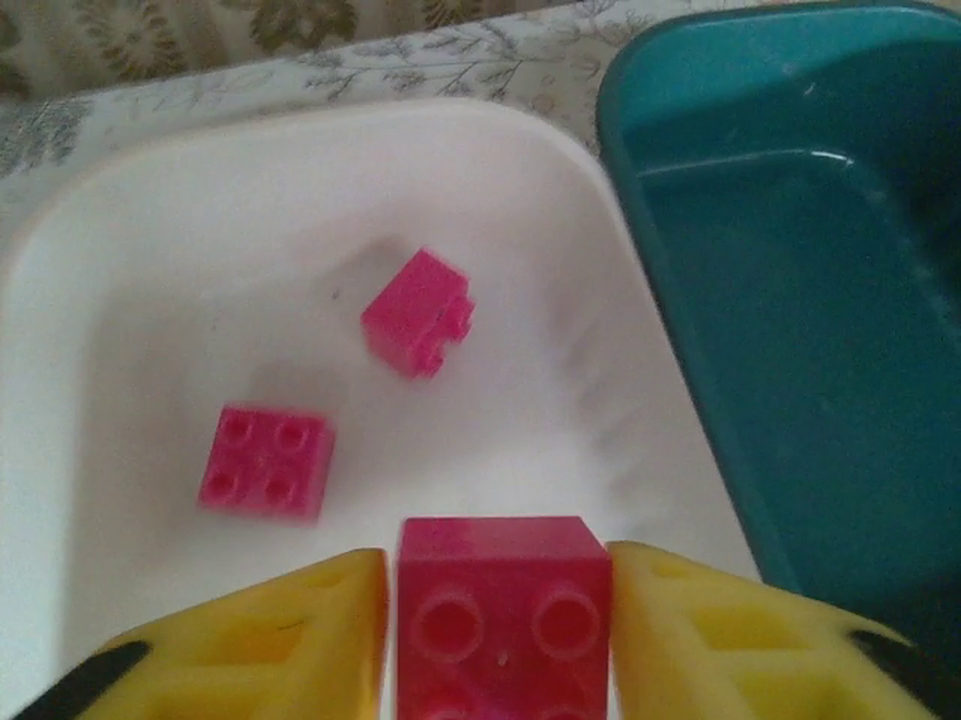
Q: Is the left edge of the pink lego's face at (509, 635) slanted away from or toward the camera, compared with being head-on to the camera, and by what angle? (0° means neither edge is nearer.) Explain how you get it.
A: Normal (right, down, forward): (0.05, 0.05, -1.00)
Result: 6 degrees toward.
